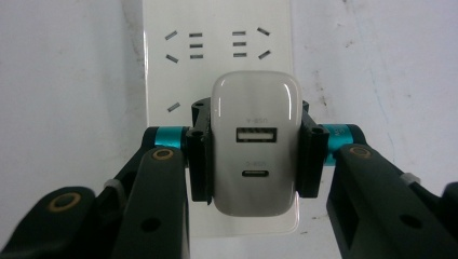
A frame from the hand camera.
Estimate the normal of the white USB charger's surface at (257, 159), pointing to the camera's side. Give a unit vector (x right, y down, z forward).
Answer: x=0.00, y=0.21, z=-0.98
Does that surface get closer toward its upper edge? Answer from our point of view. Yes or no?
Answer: yes
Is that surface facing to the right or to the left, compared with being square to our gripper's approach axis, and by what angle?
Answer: 1 deg left
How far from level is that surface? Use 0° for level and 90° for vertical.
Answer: 12 deg
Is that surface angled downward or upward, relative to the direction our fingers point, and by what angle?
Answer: 5 deg up
